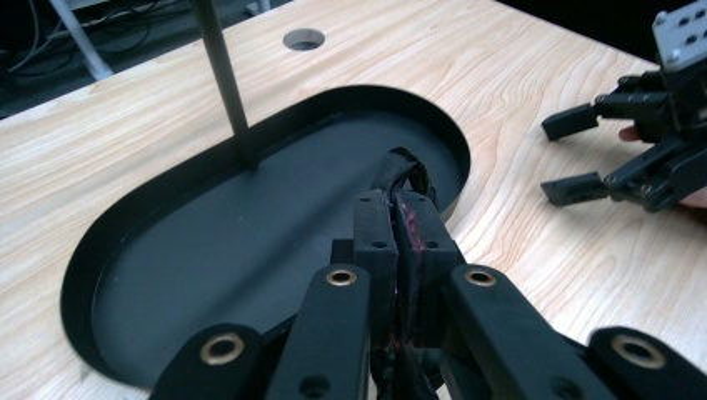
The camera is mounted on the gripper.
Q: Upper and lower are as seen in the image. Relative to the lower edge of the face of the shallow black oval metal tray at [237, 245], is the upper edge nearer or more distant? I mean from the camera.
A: More distant.
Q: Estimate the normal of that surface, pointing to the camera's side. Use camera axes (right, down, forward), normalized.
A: (0.02, -0.59, -0.81)
